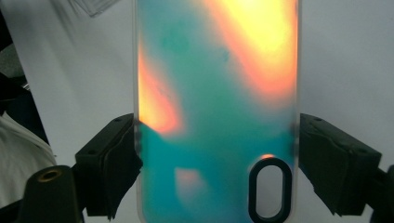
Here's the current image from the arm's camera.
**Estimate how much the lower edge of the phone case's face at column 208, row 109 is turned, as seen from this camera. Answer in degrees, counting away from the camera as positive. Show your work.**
Normal (right, down, forward): (0.00, 0.03, -1.00)
Result: 1

